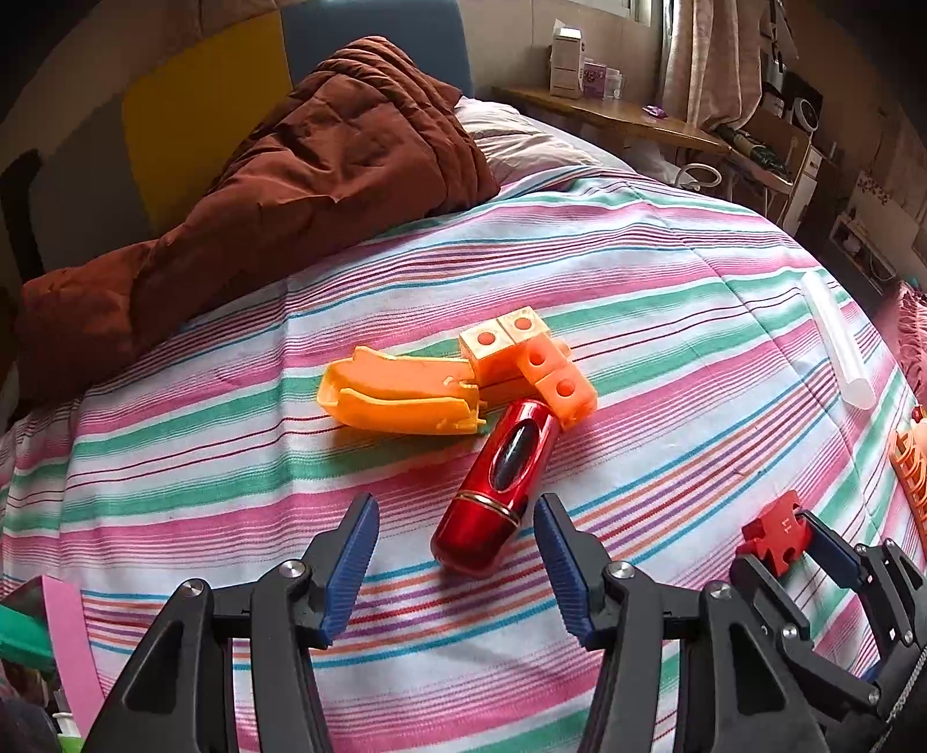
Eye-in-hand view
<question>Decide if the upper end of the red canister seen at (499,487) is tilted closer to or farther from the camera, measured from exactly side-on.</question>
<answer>farther</answer>
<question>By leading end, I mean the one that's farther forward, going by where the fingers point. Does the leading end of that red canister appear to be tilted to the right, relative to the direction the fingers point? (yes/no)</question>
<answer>yes</answer>
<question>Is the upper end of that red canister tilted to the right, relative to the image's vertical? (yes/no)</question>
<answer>yes</answer>
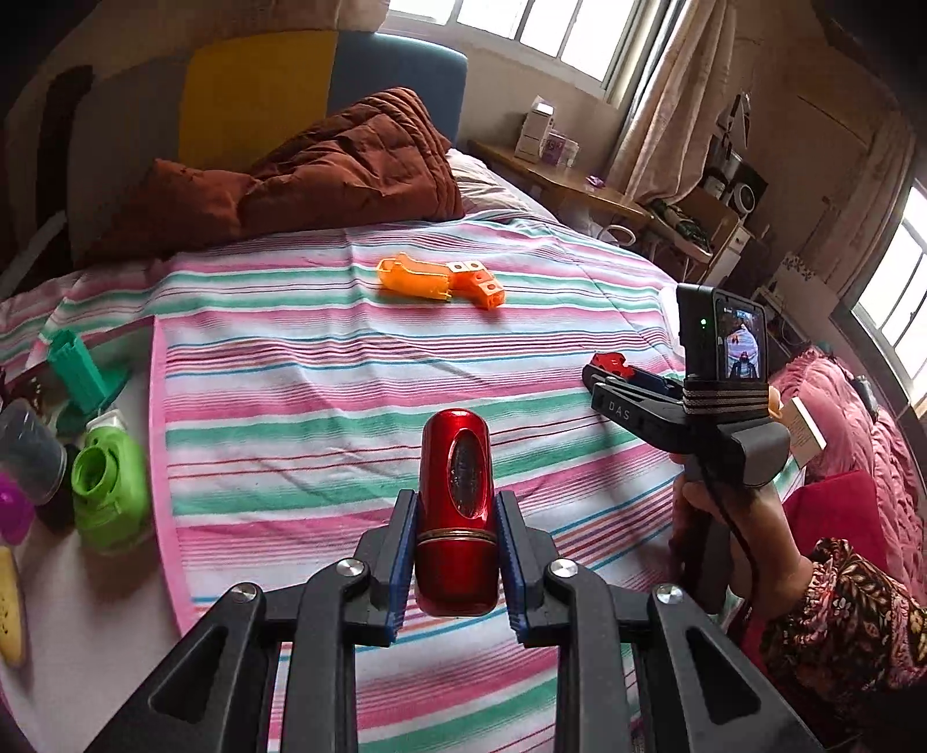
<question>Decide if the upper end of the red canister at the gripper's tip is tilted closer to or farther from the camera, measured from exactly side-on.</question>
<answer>farther</answer>
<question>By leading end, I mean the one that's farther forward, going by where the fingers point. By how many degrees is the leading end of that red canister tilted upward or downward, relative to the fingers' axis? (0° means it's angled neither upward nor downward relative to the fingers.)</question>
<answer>up by 39 degrees</answer>
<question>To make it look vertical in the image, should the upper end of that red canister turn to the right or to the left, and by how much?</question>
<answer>0 degrees</answer>
